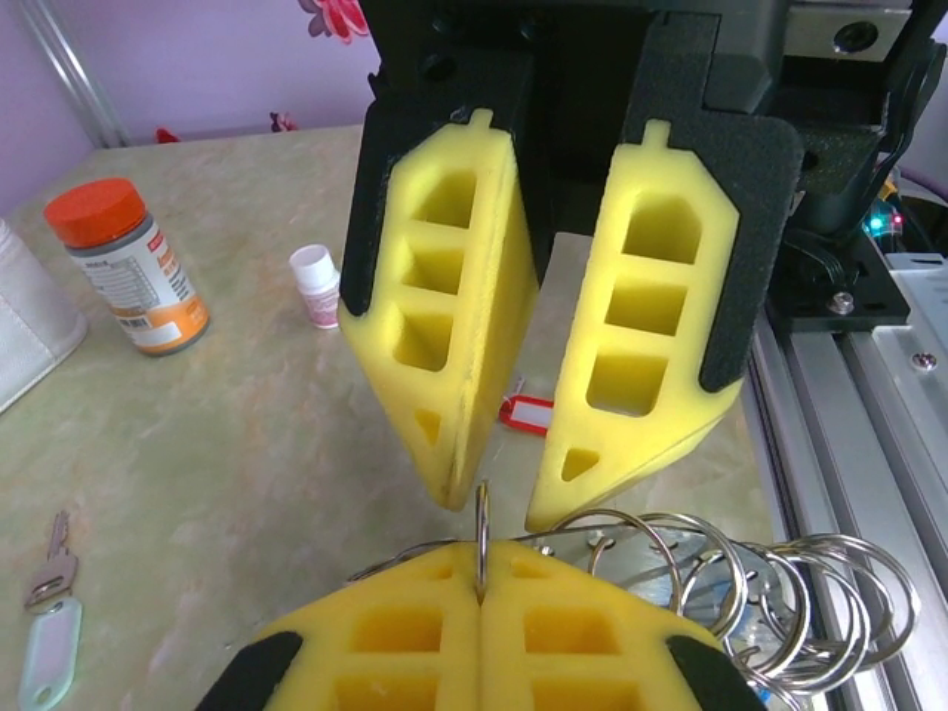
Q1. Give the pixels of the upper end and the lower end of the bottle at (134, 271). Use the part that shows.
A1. (79, 186) and (183, 347)

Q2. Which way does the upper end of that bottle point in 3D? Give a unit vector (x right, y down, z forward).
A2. x=-0.15, y=-0.73, z=-0.66

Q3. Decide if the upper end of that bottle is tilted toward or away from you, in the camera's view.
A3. Toward

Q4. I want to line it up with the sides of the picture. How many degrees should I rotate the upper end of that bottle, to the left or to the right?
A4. Turn it right by 33 degrees

